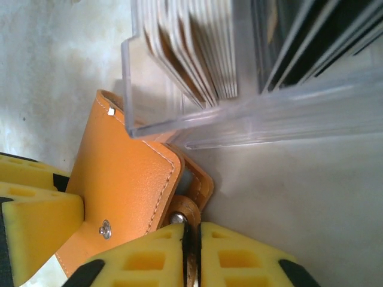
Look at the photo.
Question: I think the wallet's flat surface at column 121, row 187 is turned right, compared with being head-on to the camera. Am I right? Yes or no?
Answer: No

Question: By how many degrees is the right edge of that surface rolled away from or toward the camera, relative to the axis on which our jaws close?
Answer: 38 degrees toward the camera

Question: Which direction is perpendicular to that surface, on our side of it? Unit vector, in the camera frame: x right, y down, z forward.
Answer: x=-0.62, y=0.00, z=-0.78

